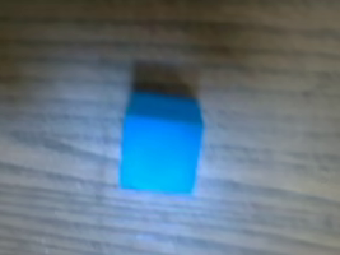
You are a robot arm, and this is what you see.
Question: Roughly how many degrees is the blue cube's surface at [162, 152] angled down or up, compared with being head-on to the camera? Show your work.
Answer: Normal (right, down, forward): [-0.01, 0.14, -0.99]
Result: Down by 11°.

